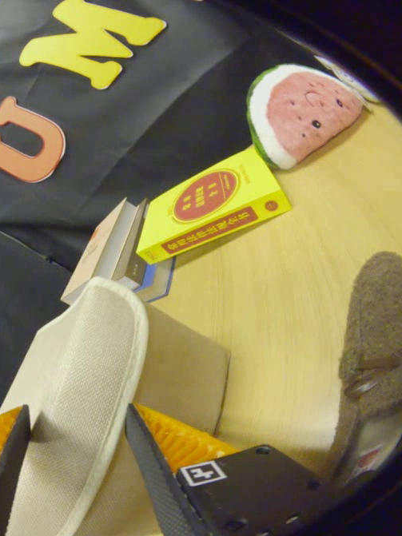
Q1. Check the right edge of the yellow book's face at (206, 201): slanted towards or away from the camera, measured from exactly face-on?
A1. towards

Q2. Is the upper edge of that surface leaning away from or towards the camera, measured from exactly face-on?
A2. away

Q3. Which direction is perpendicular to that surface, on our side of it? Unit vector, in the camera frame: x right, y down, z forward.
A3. x=-0.53, y=-0.56, z=-0.64

